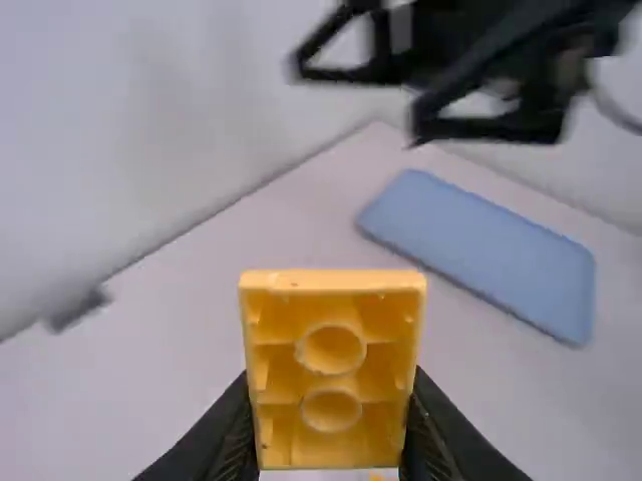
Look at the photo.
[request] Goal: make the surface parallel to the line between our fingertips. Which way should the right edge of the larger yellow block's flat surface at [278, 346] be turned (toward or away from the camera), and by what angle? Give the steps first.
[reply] Normal (right, down, forward): x=-0.01, y=0.35, z=-0.94
Line between the fingertips: x=1.00, y=-0.01, z=-0.03
Result: Turn it toward the camera by 1°
